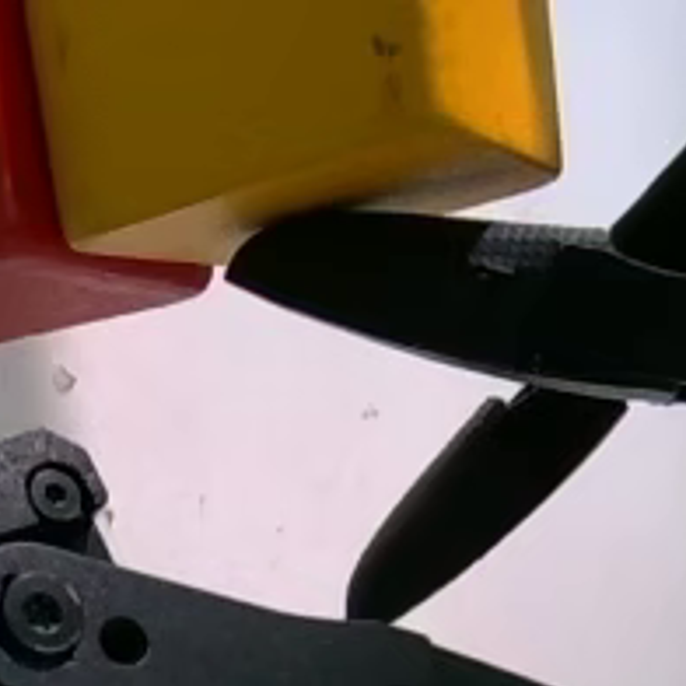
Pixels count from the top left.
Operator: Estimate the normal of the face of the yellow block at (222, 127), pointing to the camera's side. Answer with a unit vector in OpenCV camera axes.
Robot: (-0.38, 0.04, -0.93)
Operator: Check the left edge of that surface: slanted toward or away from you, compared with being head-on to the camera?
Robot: away
